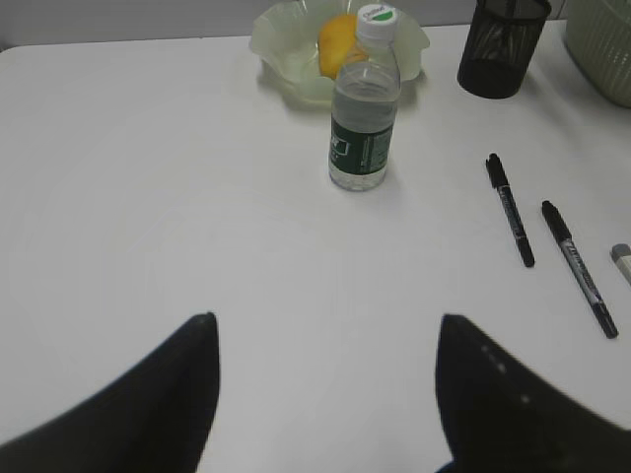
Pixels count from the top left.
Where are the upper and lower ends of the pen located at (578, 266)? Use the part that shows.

(544, 201) and (613, 337)

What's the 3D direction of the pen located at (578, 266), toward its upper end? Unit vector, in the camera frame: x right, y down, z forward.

[-0.07, -0.79, 0.61]

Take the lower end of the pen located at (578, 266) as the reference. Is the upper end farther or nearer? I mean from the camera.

farther

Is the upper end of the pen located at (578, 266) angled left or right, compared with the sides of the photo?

left

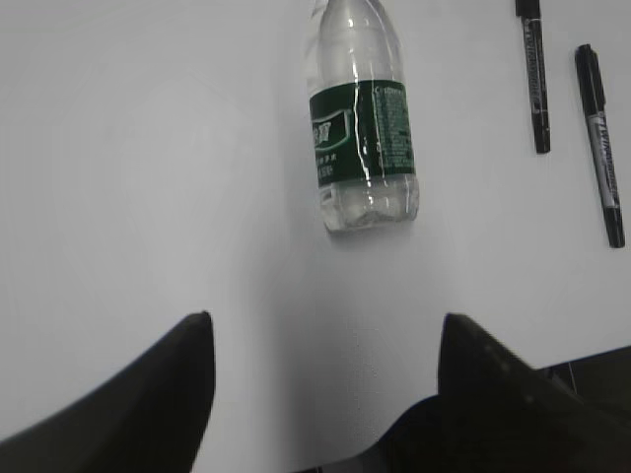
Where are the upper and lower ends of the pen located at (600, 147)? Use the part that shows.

(583, 45) and (618, 248)

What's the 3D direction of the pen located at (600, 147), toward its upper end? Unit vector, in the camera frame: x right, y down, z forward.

[-0.15, -0.99, 0.00]

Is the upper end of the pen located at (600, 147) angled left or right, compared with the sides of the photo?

left

